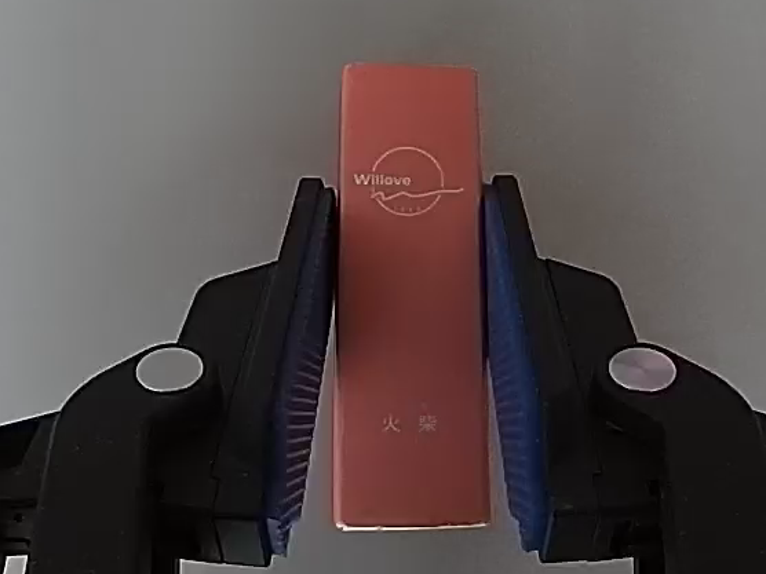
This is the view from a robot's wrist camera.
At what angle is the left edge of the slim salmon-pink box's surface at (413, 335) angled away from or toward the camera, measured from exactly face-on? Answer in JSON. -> {"direction": "toward", "degrees": 2}
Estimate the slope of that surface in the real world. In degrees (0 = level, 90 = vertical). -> 11°
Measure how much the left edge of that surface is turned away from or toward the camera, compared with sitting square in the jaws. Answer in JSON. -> {"direction": "toward", "degrees": 1}
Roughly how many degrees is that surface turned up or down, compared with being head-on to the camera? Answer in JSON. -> {"direction": "up", "degrees": 4}
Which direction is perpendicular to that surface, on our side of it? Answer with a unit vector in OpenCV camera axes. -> [0.00, -0.12, -0.99]
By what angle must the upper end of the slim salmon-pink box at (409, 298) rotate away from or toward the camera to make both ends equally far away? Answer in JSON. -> {"turn": "toward", "degrees": 6}
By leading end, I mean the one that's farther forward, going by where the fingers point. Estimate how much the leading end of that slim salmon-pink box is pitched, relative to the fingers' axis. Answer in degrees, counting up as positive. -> 50
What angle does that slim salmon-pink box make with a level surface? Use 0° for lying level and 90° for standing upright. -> 10°
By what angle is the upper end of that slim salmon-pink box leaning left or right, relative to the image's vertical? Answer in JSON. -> {"direction": "left", "degrees": 1}
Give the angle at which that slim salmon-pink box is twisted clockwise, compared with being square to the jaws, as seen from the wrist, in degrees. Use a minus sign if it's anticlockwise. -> -1
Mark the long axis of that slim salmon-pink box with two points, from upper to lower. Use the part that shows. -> (407, 63) and (412, 529)
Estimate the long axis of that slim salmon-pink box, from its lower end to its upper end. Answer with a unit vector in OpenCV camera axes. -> [0.00, -0.99, 0.12]
